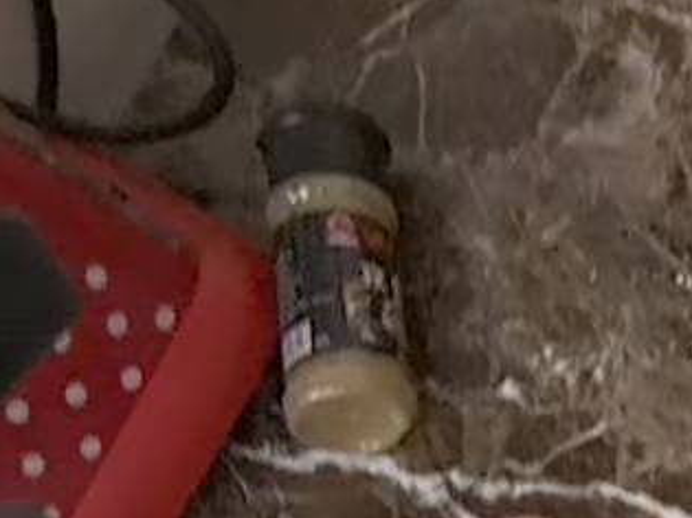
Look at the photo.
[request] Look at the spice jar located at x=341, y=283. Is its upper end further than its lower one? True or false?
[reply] true
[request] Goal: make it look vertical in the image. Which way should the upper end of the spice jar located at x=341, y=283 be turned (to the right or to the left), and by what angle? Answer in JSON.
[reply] {"turn": "right", "degrees": 6}
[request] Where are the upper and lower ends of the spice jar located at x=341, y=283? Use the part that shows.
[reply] x=323, y=103 and x=358, y=455
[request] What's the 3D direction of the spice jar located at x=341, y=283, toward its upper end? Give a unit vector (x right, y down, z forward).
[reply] x=-0.04, y=-0.84, z=0.53
